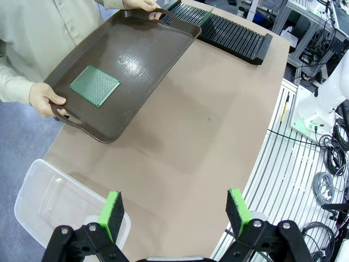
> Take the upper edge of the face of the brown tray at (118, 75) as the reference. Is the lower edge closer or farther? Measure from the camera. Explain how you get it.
Normal (right, down, forward): [-0.05, -0.36, -0.93]
Result: closer
